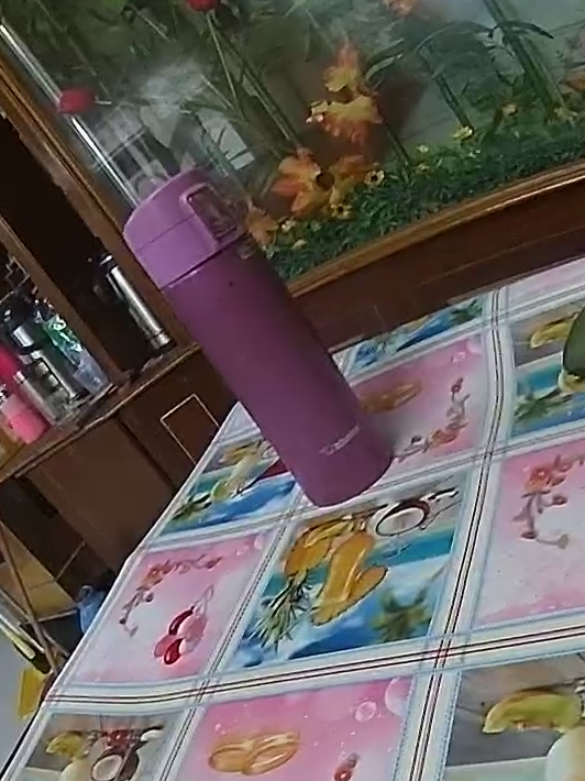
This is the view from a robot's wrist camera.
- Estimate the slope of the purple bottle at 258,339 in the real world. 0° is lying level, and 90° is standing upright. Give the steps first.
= Ends: upper 153,190; lower 361,493
Axis, lower to upper (right, down, forward): (-0.53, -0.80, -0.30)
Up: (-0.53, -0.80, -0.28)
Result: 89°
